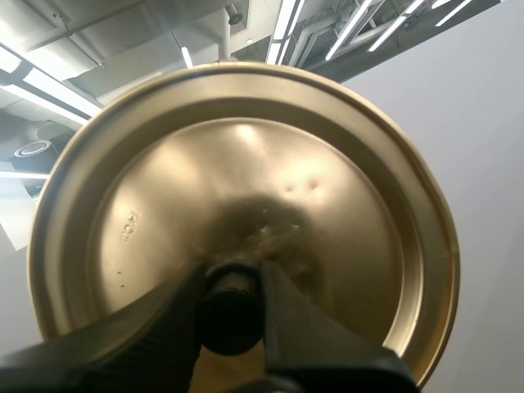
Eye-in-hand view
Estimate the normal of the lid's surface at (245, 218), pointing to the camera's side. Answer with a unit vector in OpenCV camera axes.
(-0.03, 0.03, -1.00)

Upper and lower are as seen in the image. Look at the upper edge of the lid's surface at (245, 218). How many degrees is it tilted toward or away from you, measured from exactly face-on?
toward me by 6°

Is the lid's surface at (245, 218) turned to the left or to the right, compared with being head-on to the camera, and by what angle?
to the left by 5°

